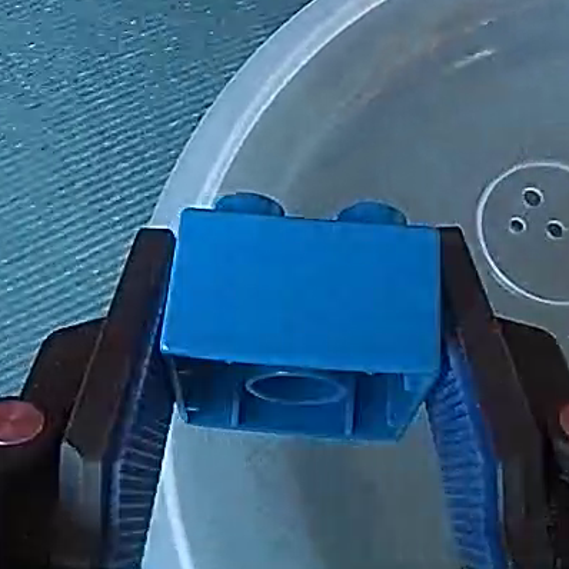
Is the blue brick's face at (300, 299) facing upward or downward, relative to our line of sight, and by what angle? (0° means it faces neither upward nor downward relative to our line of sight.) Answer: 22 degrees up
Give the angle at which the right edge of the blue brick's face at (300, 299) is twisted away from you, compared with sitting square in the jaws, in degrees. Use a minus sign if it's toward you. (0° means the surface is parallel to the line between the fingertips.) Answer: 2
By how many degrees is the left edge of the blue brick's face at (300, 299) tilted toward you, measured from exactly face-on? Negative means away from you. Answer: 4
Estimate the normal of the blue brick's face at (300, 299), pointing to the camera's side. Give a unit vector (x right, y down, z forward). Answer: [0.04, -0.40, -0.92]
